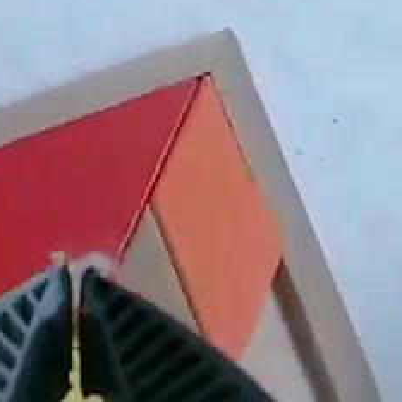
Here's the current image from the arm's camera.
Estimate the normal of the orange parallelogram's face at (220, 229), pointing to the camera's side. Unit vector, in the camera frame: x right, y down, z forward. x=0.26, y=-0.05, z=-0.96
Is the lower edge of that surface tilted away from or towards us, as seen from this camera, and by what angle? towards by 1 deg
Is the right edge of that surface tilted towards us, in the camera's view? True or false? false
